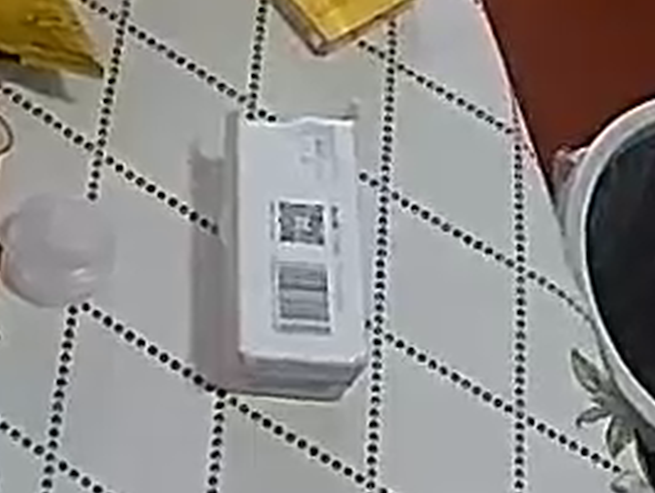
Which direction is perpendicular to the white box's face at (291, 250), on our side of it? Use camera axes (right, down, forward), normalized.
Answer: [0.21, -0.38, -0.90]
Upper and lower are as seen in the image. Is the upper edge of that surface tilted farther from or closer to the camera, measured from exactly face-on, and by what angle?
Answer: 22 deg farther from the camera
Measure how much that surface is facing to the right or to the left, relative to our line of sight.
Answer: 12 deg to the right
